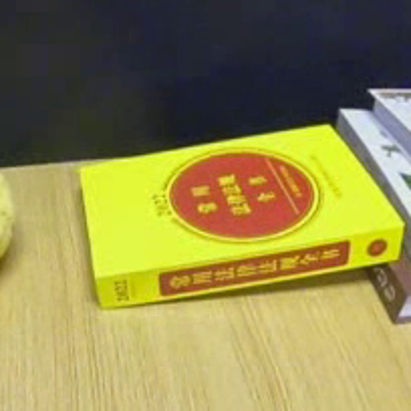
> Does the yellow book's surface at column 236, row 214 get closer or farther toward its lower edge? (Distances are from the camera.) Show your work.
Normal (right, down, forward): x=-0.06, y=-0.78, z=-0.62
Result: closer
